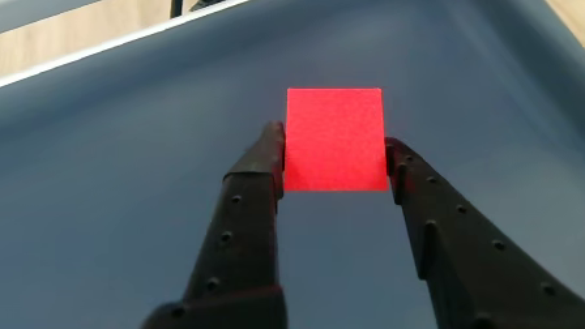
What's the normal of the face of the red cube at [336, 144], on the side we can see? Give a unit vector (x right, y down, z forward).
x=-0.11, y=0.05, z=-0.99
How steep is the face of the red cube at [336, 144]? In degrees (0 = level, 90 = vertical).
9°
